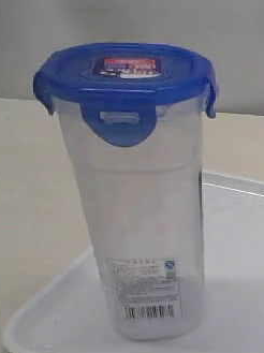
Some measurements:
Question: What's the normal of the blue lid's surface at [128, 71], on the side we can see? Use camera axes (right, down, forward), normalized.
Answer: (-0.10, -0.88, -0.47)

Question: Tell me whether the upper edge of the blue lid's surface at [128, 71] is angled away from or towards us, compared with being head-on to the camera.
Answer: Away

